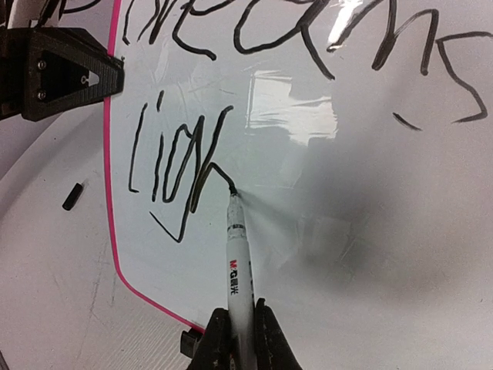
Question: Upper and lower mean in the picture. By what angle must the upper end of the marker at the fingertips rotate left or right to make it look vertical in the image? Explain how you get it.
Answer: Ends: upper (234, 188); lower (246, 369)
Result: Turn it right by 4°.

